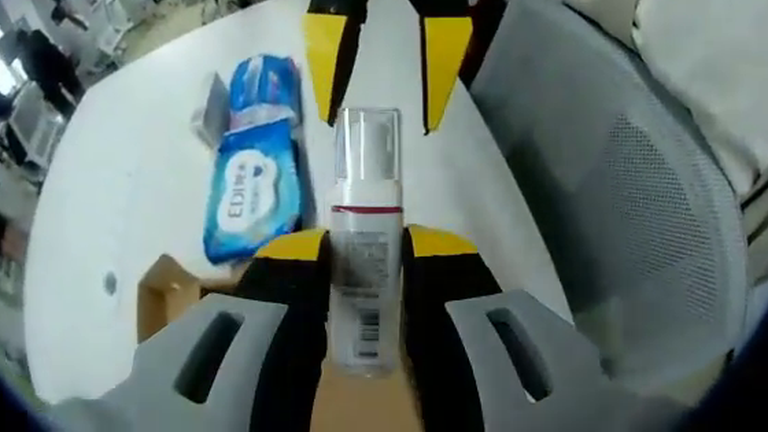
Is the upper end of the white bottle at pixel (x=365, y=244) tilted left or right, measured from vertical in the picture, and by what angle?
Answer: 1° right
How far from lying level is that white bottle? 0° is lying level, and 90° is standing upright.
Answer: 19°
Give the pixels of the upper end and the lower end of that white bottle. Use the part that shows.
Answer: (x=367, y=108) and (x=363, y=375)
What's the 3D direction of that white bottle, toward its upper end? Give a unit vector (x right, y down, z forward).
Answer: x=0.00, y=-1.00, z=0.01
